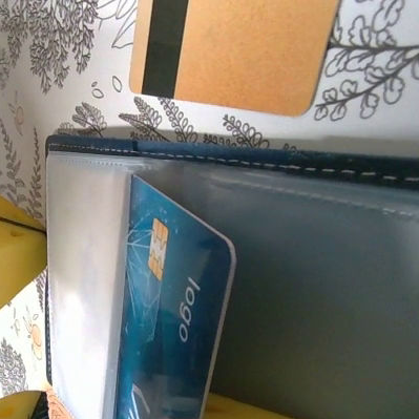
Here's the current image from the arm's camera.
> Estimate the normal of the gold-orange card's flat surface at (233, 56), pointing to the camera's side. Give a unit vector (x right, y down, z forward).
(-0.67, 0.07, -0.74)
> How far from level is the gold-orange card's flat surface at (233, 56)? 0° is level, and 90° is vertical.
0°.
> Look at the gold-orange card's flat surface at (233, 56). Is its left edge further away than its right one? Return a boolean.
True
